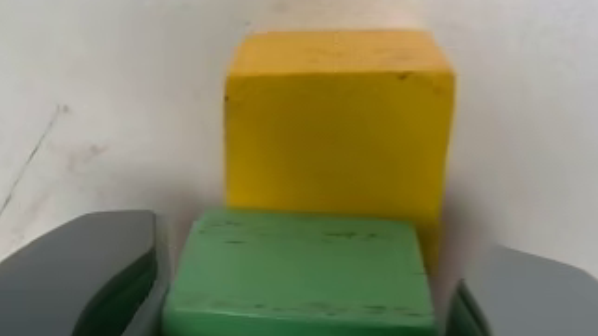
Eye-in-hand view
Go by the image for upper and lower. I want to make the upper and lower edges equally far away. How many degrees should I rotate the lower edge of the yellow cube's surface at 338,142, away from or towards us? Turn it 13° towards us
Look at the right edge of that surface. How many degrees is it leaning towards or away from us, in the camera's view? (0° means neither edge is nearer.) 3° away
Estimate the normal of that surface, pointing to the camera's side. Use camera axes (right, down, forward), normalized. (0.00, 0.25, -0.97)
